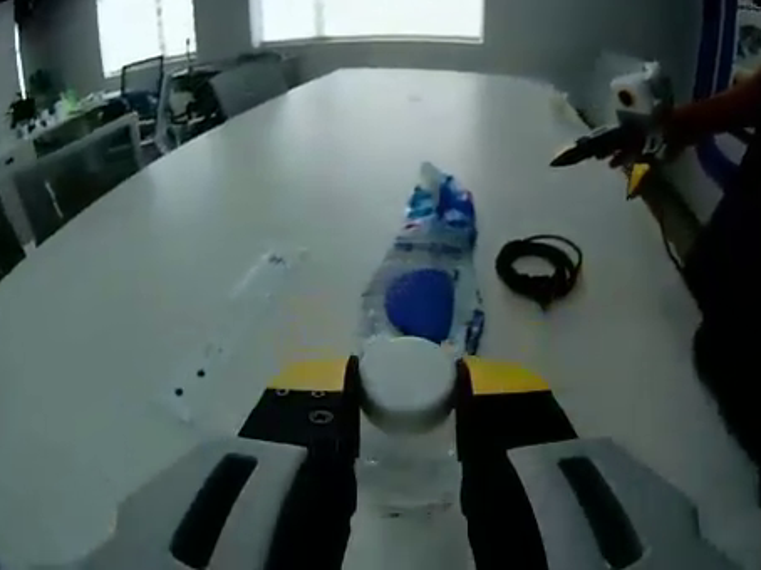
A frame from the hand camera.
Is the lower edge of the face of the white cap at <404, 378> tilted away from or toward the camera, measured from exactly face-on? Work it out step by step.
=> Normal (right, down, forward): x=-0.11, y=-0.70, z=-0.70
Result: toward the camera
